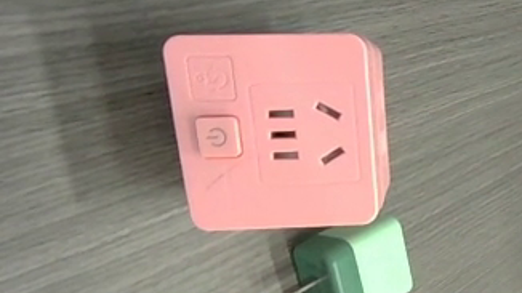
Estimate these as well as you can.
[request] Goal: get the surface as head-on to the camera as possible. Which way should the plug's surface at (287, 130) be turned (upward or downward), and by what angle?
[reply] Turn it up by 5 degrees.
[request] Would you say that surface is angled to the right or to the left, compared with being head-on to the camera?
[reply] Left.
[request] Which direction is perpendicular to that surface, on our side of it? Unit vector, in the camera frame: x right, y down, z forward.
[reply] [-0.24, 0.11, -0.96]
